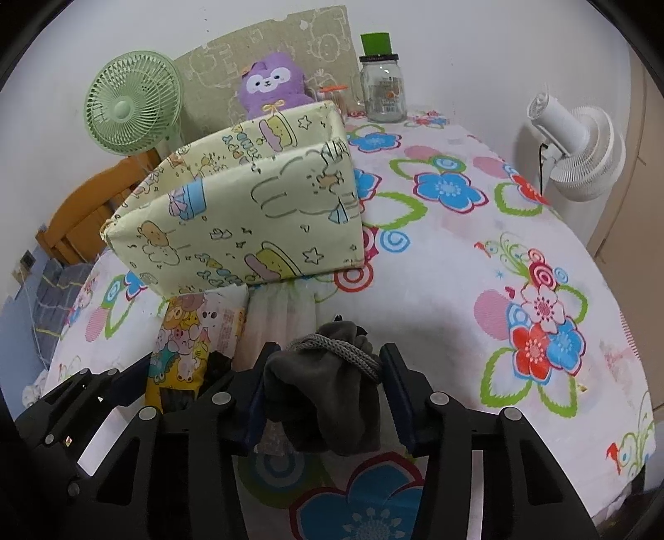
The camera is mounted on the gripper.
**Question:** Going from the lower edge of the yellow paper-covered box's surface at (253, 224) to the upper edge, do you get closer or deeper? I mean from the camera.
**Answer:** Closer.

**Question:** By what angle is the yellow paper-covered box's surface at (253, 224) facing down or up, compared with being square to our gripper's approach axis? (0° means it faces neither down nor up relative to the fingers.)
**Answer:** 36 deg down.

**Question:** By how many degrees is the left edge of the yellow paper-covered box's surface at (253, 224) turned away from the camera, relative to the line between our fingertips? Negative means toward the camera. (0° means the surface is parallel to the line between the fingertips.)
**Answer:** -4

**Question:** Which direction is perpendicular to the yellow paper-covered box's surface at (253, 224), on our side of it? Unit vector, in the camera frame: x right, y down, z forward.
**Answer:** [0.07, 0.74, -0.67]

